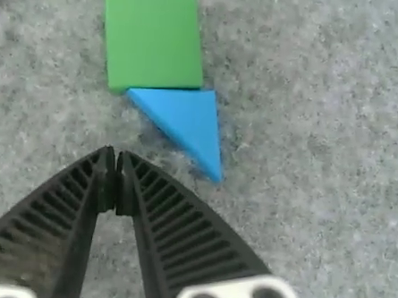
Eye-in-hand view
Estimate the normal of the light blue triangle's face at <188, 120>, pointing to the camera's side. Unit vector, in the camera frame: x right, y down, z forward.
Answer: [0.37, -0.03, -0.93]
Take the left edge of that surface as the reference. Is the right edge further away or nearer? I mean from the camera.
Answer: further away
